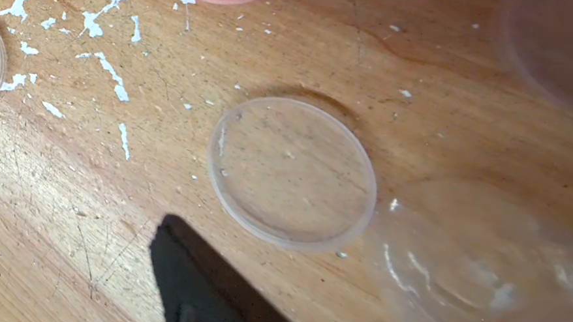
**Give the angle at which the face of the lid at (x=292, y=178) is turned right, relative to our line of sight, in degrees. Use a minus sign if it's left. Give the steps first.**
Normal (right, down, forward): x=0.02, y=0.14, z=-0.99
Result: 1

